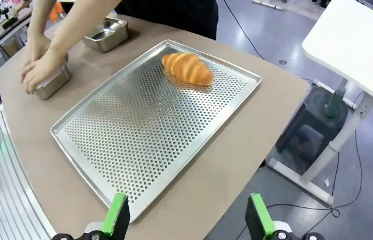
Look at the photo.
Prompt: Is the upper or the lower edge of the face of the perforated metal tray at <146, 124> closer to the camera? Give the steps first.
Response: Normal (right, down, forward): x=-0.09, y=-0.62, z=-0.78
Result: the lower edge

